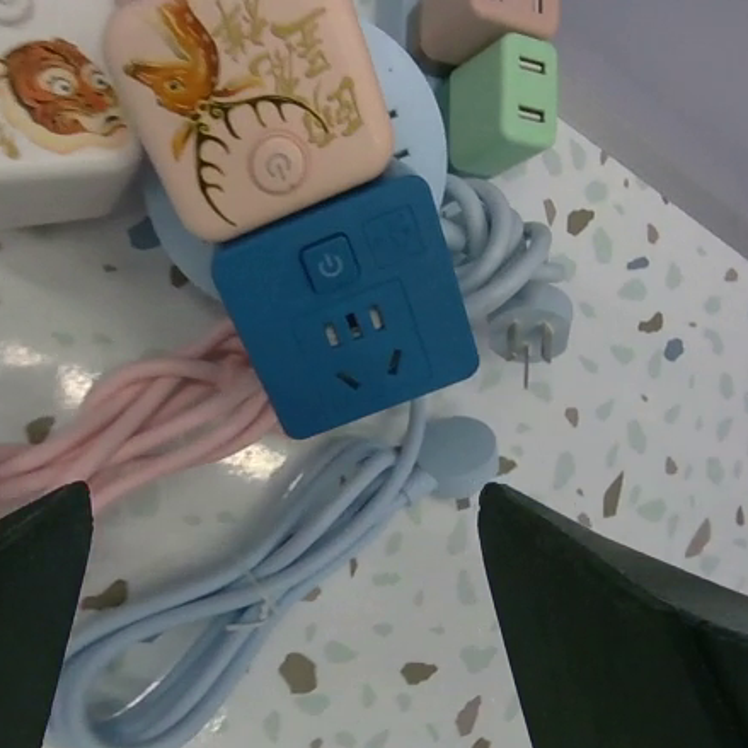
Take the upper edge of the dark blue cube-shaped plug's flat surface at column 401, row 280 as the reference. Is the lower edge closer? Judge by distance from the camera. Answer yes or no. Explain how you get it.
Normal (right, down, forward): (0.17, 0.39, -0.90)
Result: No.
